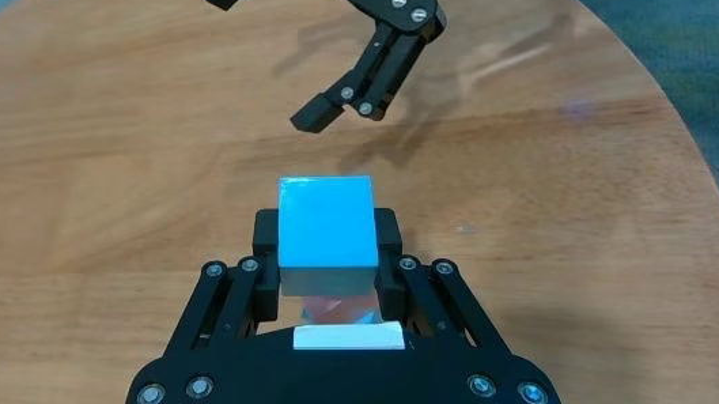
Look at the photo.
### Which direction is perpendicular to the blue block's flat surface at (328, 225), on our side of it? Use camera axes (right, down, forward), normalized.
[0.08, -0.45, -0.89]

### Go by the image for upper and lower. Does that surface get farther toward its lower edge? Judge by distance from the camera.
Nope

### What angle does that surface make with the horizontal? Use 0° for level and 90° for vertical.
17°

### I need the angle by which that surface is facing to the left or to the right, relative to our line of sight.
Right by 2°

